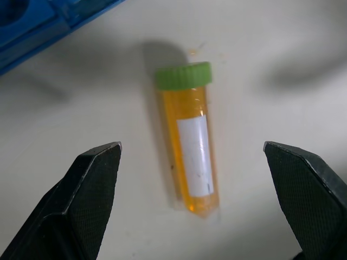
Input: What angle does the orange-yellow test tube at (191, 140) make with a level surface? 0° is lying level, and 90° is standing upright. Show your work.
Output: Ends: upper (180, 65); lower (203, 217)
Axis, lower to upper (right, down, forward): (-0.17, -0.95, -0.28)
Up: (0.28, 0.25, -0.93)
Result: 1°.
